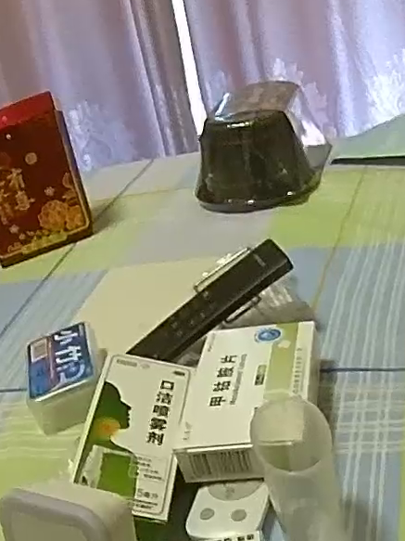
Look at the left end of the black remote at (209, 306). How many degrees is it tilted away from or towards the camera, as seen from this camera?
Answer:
0°
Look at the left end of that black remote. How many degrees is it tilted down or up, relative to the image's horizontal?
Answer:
39° down
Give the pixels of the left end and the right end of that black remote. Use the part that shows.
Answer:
(139, 366) and (282, 249)
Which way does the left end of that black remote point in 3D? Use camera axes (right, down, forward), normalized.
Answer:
[-0.78, 0.63, -0.02]
